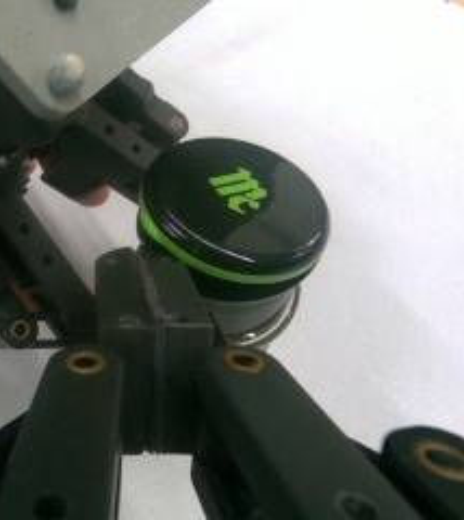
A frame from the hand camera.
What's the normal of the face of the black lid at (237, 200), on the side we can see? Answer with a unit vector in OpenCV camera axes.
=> [0.18, -0.61, -0.77]
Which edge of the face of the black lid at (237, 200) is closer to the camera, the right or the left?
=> Left.
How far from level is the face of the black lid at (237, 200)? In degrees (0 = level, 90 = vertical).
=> 7 deg.
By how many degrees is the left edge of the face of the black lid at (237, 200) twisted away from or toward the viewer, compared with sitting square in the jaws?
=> Away by 3 deg.
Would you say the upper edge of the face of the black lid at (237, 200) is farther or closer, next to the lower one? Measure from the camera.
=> Farther.
